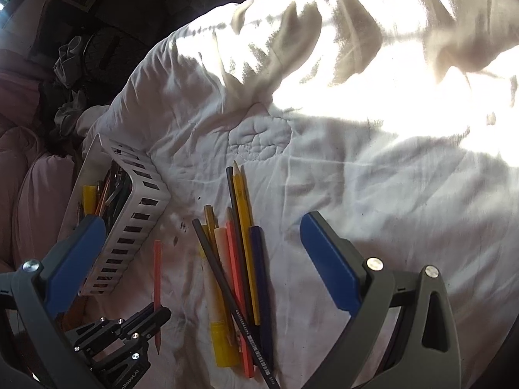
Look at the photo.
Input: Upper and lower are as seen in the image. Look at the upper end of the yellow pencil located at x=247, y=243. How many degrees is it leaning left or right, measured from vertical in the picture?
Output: Left by 7 deg.
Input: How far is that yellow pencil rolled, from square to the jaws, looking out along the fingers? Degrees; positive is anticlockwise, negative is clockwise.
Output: 7
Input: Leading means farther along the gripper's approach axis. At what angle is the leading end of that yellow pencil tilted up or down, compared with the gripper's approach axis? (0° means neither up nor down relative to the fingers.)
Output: Up by 49 deg.
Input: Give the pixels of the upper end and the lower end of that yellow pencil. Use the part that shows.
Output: x=235, y=161 and x=256, y=325
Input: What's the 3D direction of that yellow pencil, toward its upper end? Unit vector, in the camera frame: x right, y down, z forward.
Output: [-0.17, -0.96, 0.22]
